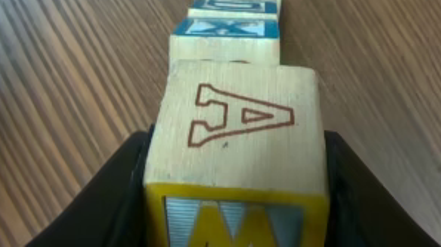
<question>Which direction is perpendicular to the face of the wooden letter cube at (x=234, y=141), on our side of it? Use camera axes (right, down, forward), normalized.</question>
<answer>(-0.02, -0.60, -0.80)</answer>
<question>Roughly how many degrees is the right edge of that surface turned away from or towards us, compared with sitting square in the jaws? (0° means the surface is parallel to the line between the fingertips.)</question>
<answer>0 degrees.</answer>
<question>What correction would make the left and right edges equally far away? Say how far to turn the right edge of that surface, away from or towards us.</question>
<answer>0 degrees.</answer>
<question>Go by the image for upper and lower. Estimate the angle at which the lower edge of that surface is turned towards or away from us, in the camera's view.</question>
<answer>Towards by 35 degrees.</answer>
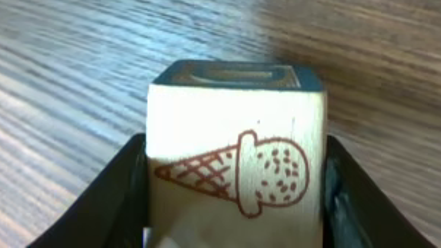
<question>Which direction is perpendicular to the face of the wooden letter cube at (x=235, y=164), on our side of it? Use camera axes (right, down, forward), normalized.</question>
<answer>(-0.13, 0.28, -0.95)</answer>
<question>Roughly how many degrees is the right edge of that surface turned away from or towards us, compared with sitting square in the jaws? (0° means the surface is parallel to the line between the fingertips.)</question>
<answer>Towards by 5 degrees.</answer>
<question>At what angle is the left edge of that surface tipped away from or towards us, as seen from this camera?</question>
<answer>Away by 6 degrees.</answer>
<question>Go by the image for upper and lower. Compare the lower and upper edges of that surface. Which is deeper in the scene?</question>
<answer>Lower.</answer>
